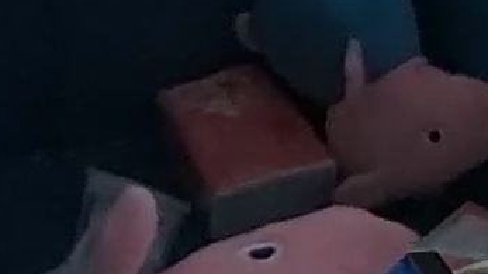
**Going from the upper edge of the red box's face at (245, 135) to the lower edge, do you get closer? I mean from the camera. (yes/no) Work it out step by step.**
Normal (right, down, forward): [0.01, -0.70, -0.72]
Result: Yes

